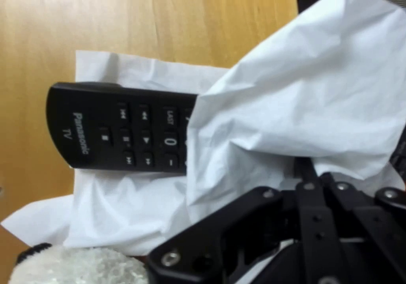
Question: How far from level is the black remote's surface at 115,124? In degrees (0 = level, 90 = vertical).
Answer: 23°

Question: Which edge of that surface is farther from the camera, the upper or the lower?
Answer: Lower

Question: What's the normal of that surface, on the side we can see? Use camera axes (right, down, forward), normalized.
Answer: (-0.03, 0.41, -0.91)

